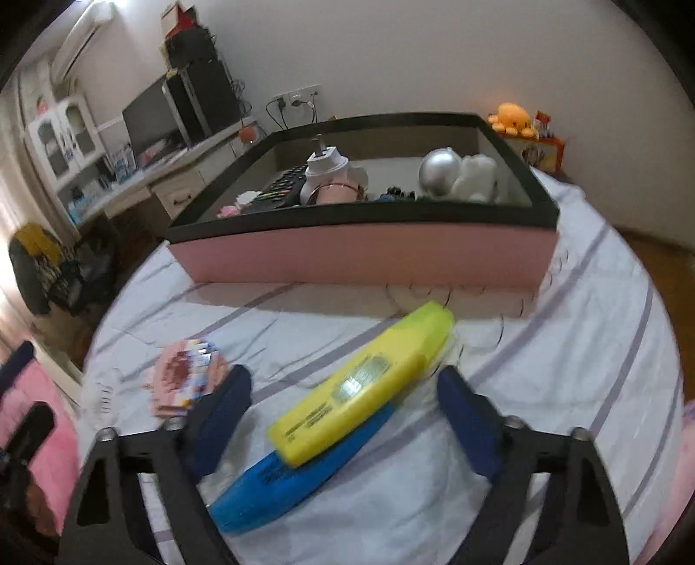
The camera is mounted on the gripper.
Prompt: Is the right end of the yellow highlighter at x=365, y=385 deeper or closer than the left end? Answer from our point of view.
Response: deeper

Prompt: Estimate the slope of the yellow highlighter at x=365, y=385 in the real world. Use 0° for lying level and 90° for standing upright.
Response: 4°

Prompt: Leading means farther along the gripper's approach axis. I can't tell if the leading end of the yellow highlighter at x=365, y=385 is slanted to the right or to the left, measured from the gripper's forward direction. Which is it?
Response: right

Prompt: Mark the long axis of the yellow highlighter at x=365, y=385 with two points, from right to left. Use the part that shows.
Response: x=446, y=308 and x=278, y=453

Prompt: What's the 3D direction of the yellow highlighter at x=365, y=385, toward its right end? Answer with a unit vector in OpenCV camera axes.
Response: x=0.75, y=-0.53, z=0.40

